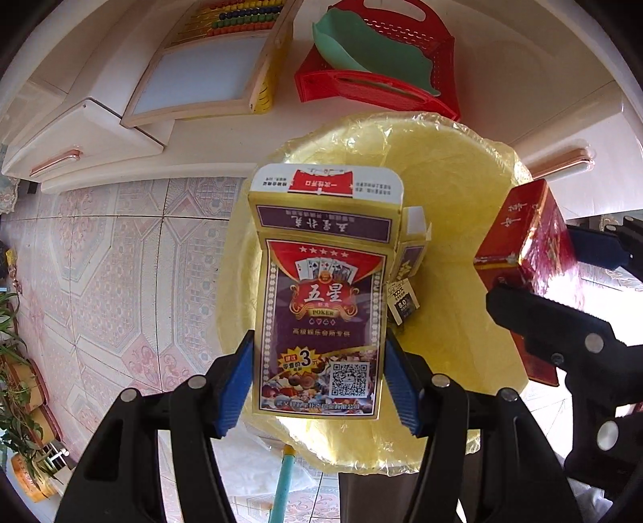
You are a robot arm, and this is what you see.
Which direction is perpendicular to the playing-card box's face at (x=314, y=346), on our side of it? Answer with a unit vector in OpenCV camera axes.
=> x=0.00, y=-0.22, z=-0.98
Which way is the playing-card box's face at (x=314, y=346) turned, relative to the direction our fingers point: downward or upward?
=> Up
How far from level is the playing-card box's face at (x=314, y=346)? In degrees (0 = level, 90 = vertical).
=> 13 degrees
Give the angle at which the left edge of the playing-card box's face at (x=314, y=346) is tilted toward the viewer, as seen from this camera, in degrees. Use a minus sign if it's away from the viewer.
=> -1
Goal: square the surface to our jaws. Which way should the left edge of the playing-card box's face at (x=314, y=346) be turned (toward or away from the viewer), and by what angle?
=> Turn it toward the viewer by 1 degree
